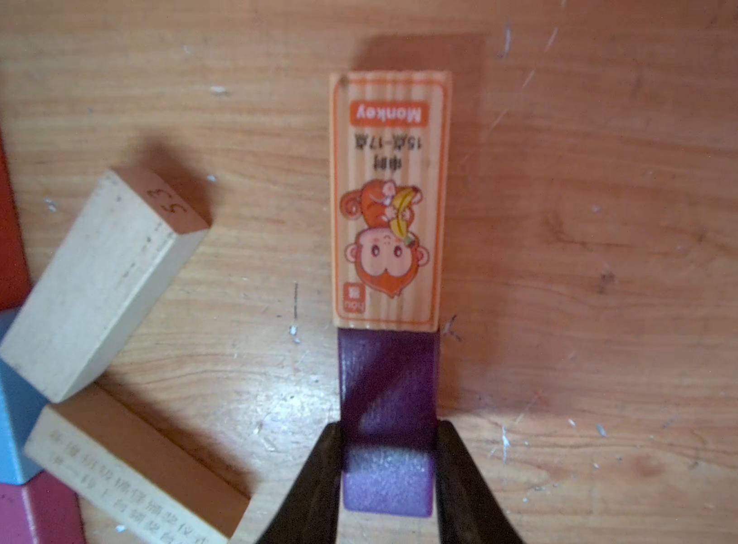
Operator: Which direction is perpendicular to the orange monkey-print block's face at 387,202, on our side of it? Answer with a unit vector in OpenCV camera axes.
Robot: [-0.16, 0.23, -0.96]
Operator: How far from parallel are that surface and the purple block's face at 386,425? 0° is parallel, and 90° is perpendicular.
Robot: 2°
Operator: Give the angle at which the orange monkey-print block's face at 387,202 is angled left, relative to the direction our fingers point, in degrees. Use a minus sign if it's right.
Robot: 5
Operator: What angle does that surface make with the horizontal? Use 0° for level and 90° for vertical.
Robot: 1°
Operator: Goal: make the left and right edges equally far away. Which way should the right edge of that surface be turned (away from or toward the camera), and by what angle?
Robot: turn it 6° away from the camera
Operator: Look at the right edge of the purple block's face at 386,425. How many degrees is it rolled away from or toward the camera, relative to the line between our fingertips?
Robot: 4° toward
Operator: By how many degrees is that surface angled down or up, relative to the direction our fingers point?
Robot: 15° up
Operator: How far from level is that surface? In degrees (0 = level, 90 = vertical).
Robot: 2°
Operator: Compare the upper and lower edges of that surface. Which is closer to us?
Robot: upper
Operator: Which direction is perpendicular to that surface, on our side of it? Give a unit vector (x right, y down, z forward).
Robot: [-0.14, 0.21, -0.97]
